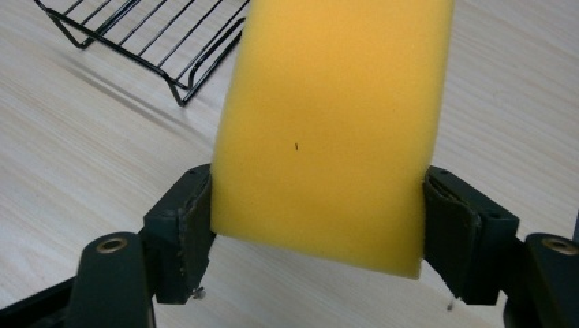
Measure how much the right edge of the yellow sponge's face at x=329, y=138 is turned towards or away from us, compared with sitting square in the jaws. towards us by 2 degrees
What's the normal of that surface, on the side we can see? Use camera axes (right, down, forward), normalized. x=-0.03, y=-0.06, z=-1.00
